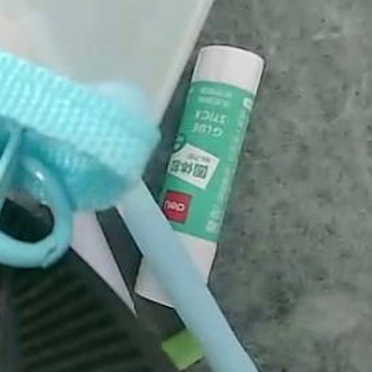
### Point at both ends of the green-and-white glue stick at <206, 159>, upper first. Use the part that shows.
<231, 47> and <182, 272>

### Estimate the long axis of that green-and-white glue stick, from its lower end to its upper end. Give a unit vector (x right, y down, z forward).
(0.22, -0.97, 0.07)

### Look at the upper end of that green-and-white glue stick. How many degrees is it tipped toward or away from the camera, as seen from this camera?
7 deg away from the camera.

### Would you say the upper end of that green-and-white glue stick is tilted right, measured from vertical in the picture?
Yep.

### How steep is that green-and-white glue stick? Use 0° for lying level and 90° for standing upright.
0 deg.

